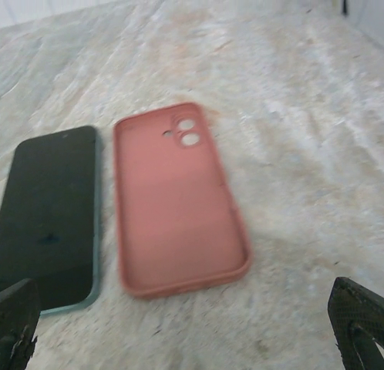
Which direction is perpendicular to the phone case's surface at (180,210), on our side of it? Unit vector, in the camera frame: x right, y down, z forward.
[-0.10, -0.61, -0.78]

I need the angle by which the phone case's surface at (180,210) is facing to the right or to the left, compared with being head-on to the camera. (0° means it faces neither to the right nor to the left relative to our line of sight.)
To the left by 9°.

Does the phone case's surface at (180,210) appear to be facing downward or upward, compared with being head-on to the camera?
Upward.

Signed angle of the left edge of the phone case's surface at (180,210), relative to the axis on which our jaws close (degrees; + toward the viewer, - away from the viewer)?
-7

